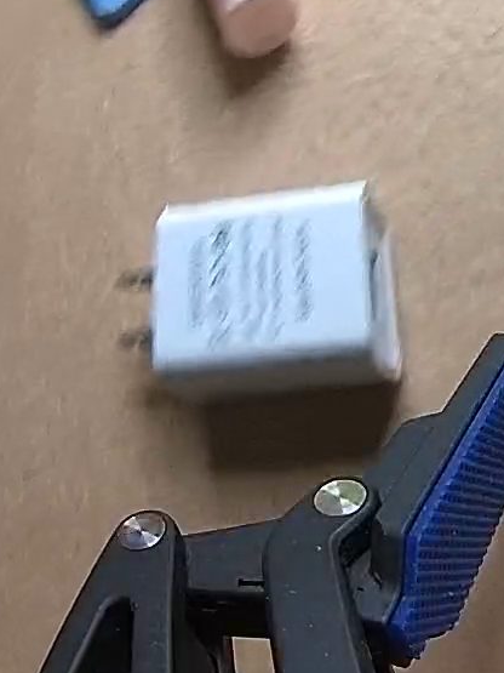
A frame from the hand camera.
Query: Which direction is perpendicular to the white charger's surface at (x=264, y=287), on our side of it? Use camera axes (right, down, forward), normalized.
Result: (-0.41, -0.22, -0.88)
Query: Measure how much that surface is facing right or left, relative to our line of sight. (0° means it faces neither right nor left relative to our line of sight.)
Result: left by 24°
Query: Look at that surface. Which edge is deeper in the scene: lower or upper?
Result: the upper edge
